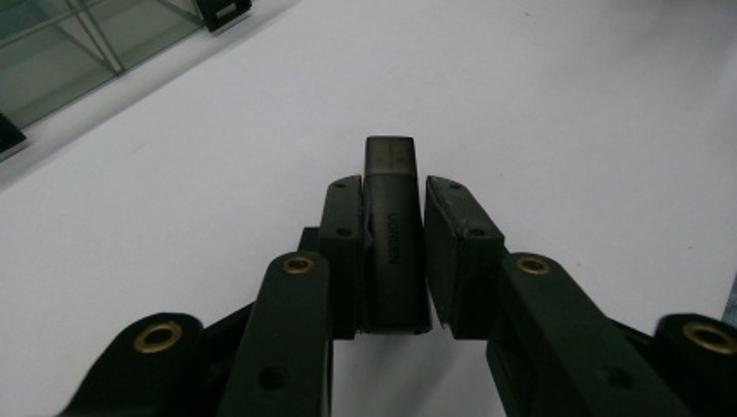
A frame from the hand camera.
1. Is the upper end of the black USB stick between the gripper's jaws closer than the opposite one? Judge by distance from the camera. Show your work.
Ends: upper (386, 137); lower (401, 333)
Axis, lower to upper (right, down, forward): [-0.03, -0.87, 0.49]
Result: Nope
